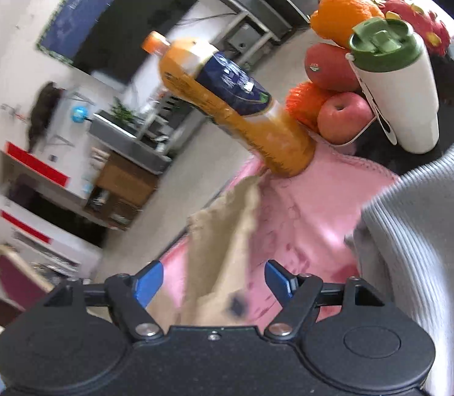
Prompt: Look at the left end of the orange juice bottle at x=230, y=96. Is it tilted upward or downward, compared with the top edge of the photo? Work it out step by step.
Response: Ends: left x=146, y=38; right x=307, y=166
Result: Upward

